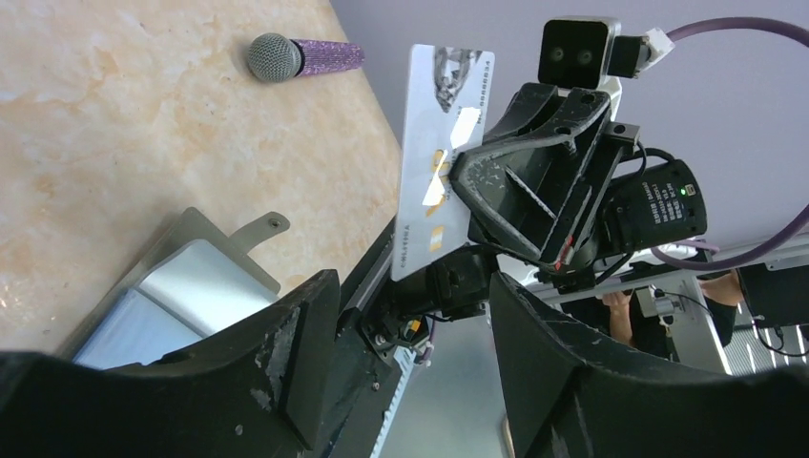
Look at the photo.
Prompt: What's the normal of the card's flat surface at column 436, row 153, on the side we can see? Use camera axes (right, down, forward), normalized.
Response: [0.75, 0.31, -0.58]

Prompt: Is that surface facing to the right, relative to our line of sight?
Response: yep

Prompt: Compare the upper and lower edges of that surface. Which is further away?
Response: lower

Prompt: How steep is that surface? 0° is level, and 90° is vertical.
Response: 36°

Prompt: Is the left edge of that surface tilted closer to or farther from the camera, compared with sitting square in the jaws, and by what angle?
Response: 50° closer

